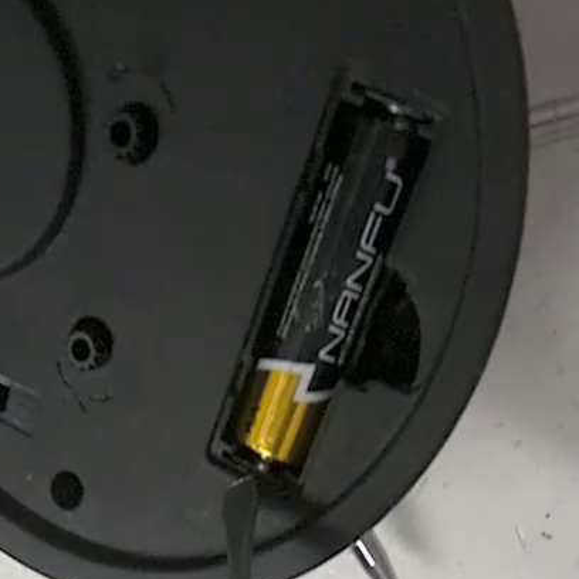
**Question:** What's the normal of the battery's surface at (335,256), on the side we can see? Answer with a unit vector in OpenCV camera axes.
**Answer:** [-0.15, -0.01, -0.99]

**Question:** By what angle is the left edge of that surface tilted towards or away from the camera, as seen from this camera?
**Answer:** 6° away from the camera

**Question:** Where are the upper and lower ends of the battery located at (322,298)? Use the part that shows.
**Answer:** (391,99) and (262,471)

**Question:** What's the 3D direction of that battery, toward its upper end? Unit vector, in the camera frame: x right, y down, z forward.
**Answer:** [0.34, -0.94, -0.04]

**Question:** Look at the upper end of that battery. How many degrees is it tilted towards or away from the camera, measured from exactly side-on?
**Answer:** 2° towards the camera

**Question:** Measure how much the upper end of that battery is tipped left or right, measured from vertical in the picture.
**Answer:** 19° right

